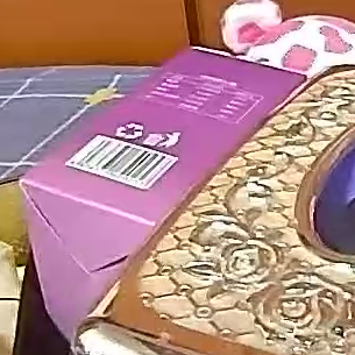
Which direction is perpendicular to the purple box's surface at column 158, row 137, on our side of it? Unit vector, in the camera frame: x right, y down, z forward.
(-0.04, -0.82, -0.57)
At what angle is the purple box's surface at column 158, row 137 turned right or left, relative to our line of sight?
Left by 5°
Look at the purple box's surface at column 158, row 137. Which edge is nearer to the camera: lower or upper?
Lower
